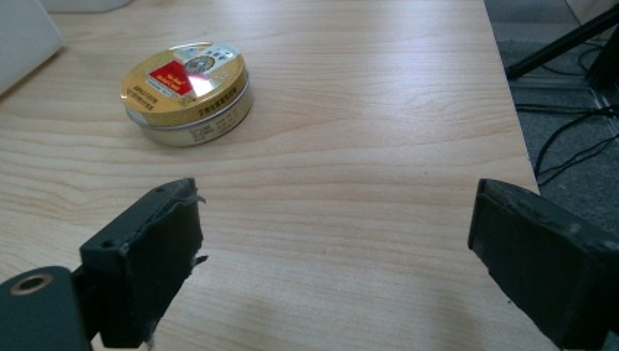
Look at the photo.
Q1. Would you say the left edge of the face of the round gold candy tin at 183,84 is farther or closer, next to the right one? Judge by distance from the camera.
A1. farther

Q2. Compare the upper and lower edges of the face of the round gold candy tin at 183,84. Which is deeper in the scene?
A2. the upper edge

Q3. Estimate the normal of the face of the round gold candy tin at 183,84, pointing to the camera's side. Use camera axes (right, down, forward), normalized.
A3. (-0.09, -0.64, -0.76)

